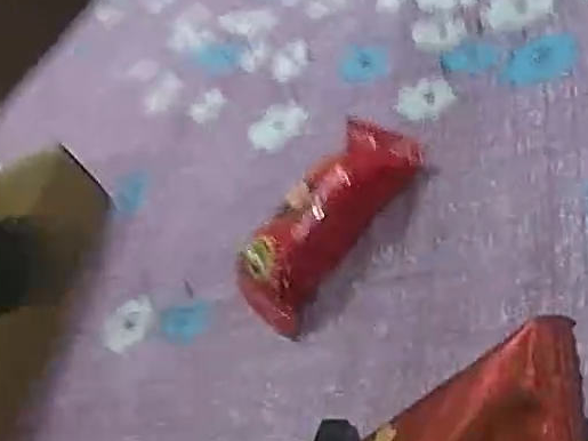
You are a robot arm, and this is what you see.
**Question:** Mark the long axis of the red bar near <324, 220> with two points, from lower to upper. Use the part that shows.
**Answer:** <251, 313> and <400, 128>

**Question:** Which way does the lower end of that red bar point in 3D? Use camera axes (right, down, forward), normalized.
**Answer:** (-0.63, 0.77, -0.14)

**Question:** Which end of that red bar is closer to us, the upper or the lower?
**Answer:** lower

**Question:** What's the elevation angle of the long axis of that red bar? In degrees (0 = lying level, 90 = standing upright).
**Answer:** 1 deg

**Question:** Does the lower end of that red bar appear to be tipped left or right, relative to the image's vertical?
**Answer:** left

